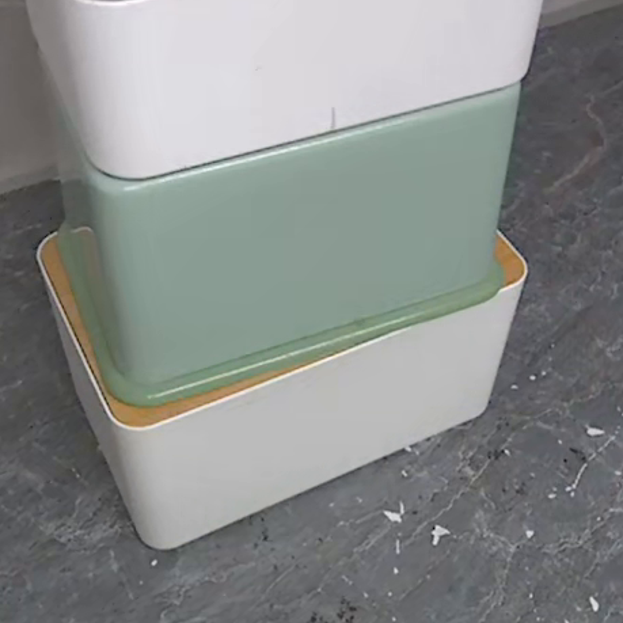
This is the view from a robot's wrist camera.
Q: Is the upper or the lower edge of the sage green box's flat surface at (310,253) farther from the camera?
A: lower
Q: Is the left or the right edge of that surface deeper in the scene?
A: right
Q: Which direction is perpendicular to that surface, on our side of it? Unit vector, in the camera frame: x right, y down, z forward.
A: (0.40, 0.62, -0.67)
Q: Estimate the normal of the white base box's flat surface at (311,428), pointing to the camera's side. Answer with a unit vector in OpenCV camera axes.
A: (0.46, 0.63, -0.63)
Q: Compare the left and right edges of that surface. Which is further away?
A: right
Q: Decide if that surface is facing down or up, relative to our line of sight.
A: down
